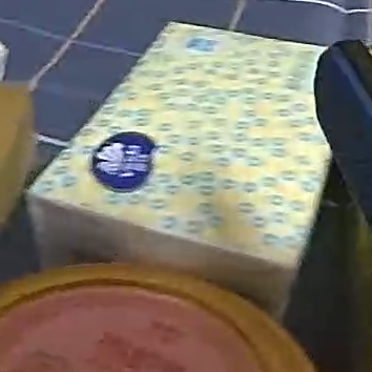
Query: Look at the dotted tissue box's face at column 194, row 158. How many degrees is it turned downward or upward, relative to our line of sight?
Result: 46 deg upward.
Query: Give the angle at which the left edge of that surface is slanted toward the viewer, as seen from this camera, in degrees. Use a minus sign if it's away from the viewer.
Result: 3
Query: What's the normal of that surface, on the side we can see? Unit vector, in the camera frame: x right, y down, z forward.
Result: x=0.03, y=-0.69, z=-0.72
